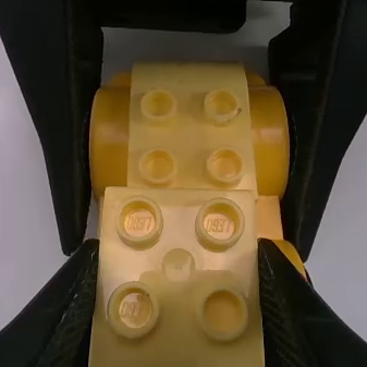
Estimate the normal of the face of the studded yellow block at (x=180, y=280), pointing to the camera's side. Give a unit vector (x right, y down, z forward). x=-0.03, y=-0.28, z=-0.96
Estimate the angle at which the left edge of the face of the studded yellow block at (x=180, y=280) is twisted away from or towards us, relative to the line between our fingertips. 3 degrees away
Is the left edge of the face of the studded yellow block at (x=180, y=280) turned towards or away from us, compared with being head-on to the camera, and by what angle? 2 degrees away
